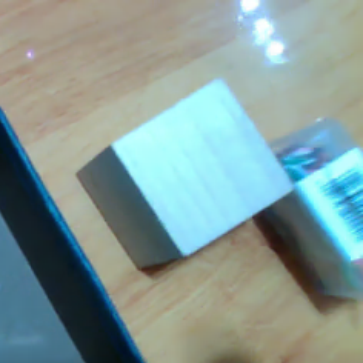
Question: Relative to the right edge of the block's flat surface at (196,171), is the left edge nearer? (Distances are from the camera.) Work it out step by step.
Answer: Normal (right, down, forward): x=0.37, y=-0.16, z=-0.92
Result: yes

